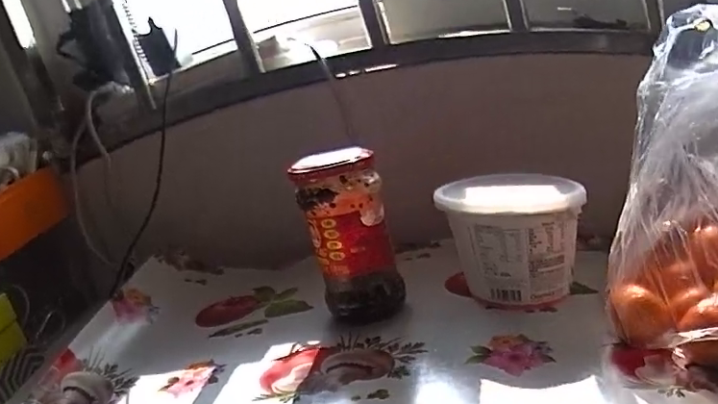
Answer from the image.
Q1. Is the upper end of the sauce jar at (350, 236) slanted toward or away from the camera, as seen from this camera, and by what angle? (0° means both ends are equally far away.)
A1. 16° toward

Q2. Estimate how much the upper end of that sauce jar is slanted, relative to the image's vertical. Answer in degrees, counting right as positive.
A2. -13

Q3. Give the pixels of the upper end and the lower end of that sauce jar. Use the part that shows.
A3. (329, 151) and (370, 322)

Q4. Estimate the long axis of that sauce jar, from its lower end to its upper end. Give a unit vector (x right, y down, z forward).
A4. x=-0.20, y=-0.96, z=-0.22

